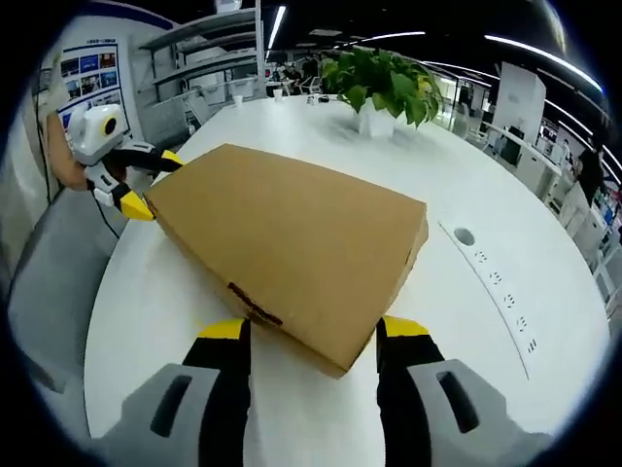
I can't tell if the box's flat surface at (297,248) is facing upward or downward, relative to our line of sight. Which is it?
Up
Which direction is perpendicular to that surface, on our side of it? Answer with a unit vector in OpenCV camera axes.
x=-0.03, y=-0.71, z=-0.70
